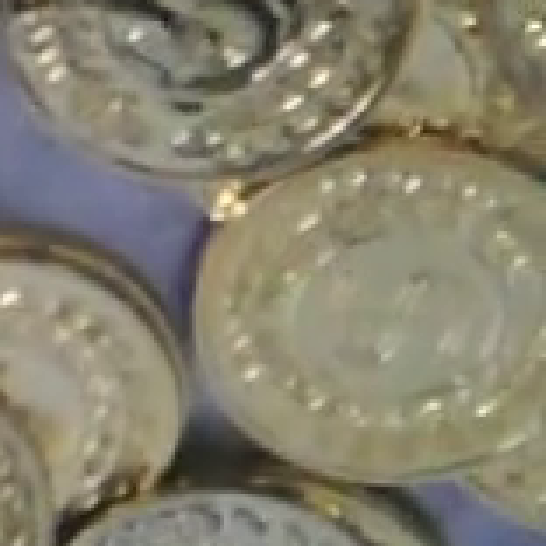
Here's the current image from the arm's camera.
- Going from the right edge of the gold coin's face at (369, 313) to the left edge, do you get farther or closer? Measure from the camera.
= closer
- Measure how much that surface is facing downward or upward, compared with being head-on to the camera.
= down by 29 degrees
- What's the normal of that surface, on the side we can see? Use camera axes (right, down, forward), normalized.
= [0.24, 0.44, -0.86]
